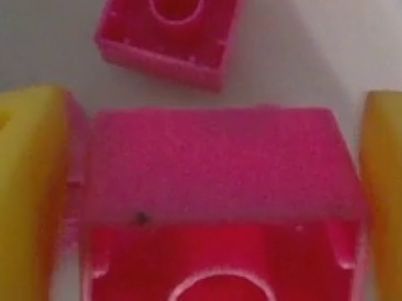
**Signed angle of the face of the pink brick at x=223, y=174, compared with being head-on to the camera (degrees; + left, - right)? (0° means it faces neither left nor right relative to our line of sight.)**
-5

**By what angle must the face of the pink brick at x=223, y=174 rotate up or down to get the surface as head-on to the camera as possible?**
turn it 49° down

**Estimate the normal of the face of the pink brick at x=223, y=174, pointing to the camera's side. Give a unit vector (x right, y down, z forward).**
x=0.05, y=-0.77, z=-0.64

